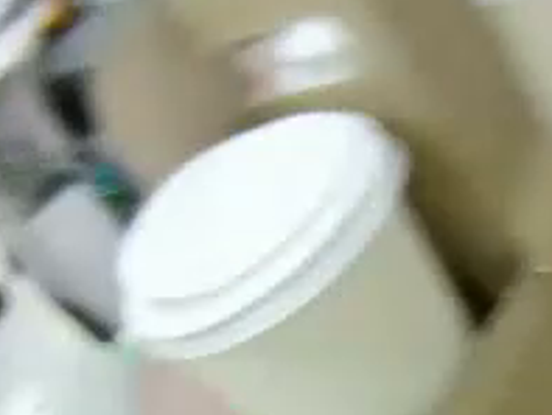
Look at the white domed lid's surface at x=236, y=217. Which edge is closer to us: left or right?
right
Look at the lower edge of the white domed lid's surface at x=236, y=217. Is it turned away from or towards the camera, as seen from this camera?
towards
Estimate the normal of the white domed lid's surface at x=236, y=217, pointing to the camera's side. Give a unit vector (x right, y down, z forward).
(-0.50, -0.70, -0.51)
